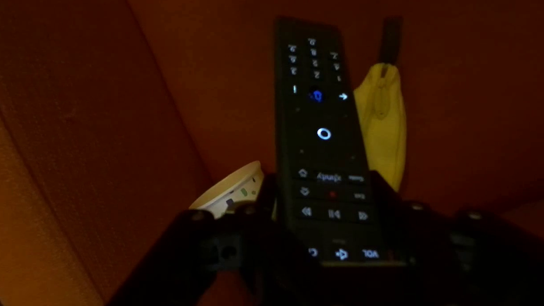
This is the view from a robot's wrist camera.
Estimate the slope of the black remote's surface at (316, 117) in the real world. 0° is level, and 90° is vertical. 45°.
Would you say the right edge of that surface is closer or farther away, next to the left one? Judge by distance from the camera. Farther away.
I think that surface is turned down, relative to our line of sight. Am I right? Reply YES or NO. NO
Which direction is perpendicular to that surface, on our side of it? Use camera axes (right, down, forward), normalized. x=0.19, y=-0.45, z=-0.88
